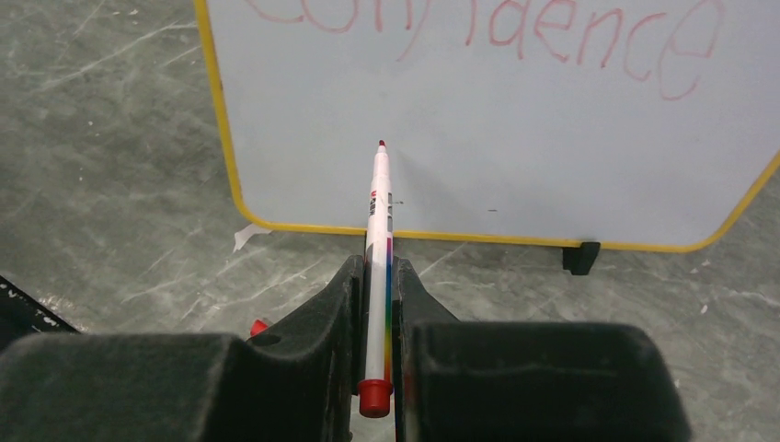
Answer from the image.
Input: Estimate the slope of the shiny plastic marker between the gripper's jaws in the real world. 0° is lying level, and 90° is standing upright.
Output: 37°
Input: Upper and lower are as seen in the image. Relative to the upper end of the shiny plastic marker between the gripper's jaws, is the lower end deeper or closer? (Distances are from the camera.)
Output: Closer
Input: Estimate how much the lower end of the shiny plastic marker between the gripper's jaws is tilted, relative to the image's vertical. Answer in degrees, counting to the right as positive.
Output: -2
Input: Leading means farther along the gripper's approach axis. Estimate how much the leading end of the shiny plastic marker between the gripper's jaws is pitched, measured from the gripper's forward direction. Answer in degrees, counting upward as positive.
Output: -10
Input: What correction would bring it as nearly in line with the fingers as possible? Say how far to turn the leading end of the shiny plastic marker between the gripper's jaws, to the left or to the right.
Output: Turn it to the right by 1°
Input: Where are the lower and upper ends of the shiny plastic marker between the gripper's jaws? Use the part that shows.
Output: [374, 417] and [382, 141]
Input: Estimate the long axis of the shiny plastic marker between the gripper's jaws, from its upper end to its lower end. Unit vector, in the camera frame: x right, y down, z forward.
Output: [0.00, 0.64, -0.76]
